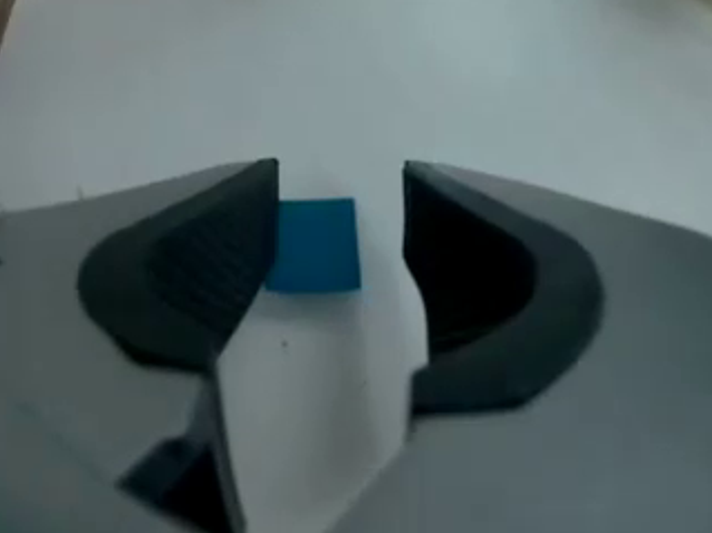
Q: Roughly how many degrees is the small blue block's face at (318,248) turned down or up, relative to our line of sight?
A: up by 3 degrees
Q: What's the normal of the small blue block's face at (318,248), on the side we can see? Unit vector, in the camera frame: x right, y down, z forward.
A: (-0.04, 0.00, -1.00)
